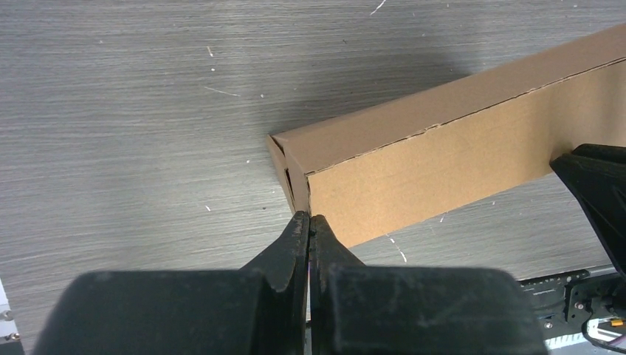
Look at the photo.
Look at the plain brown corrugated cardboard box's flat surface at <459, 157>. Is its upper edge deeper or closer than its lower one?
Closer
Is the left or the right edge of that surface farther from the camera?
Right
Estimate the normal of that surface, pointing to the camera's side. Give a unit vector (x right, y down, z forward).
[0.22, 0.29, -0.93]
